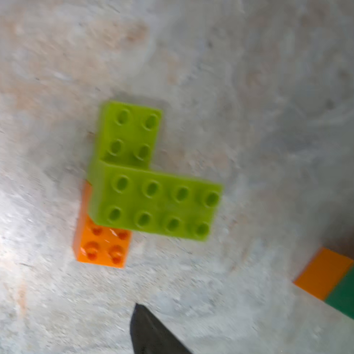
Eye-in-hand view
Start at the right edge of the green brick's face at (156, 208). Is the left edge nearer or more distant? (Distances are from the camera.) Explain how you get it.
Normal (right, down, forward): [0.50, 0.20, -0.84]
Result: Nearer.
